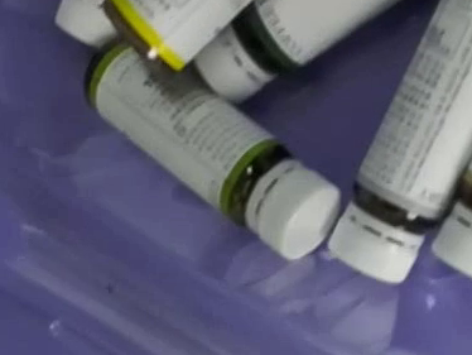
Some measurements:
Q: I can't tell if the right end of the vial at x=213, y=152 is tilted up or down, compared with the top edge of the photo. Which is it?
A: down
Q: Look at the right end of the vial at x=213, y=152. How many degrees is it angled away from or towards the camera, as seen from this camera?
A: towards by 30°
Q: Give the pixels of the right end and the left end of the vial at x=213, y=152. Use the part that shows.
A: x=327, y=235 and x=91, y=63
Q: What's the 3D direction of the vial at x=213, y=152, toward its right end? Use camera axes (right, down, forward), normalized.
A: (0.72, 0.52, -0.46)
